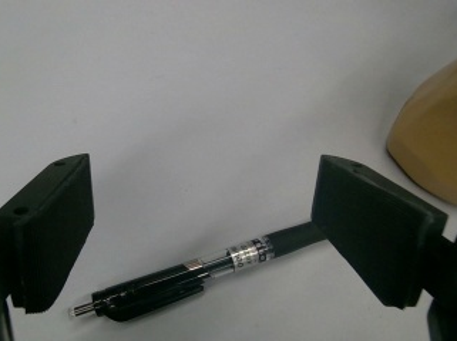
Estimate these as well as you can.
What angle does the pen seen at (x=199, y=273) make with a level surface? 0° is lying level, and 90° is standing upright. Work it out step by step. Ends: right (x=319, y=227); left (x=71, y=321)
Axis, left to right (right, down, forward): [0.91, -0.30, 0.30]
Up: [0.18, -0.42, -0.89]
Result: 1 degree.
